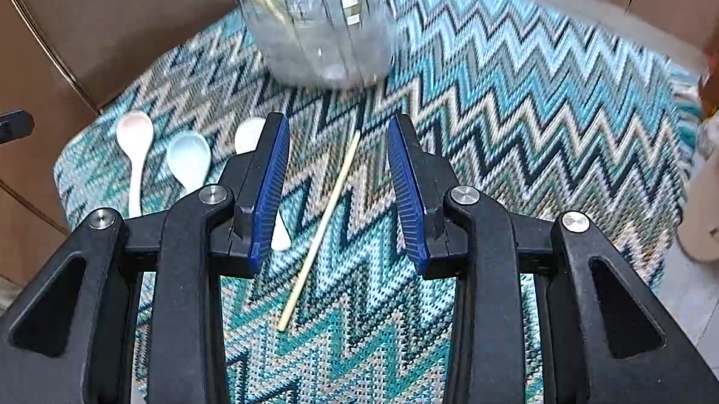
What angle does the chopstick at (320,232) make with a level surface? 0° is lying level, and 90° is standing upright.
0°
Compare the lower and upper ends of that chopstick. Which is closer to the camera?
lower
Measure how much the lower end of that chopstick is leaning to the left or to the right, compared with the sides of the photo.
left by 22°
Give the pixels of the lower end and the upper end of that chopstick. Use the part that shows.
(279,331) and (359,130)
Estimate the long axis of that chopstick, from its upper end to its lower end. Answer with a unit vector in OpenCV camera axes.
x=-0.29, y=0.89, z=-0.36
